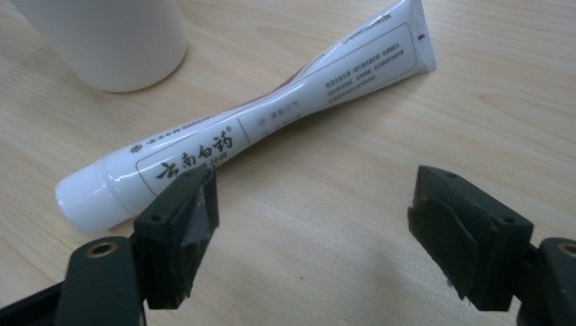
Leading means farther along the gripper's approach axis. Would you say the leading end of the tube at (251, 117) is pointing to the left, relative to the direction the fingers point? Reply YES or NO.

NO

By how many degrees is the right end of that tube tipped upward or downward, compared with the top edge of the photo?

27 deg up.

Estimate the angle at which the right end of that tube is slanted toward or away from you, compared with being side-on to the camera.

17 deg away.

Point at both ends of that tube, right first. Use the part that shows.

(430, 28) and (63, 213)

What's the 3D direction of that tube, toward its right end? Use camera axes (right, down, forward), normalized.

[0.85, -0.48, 0.23]

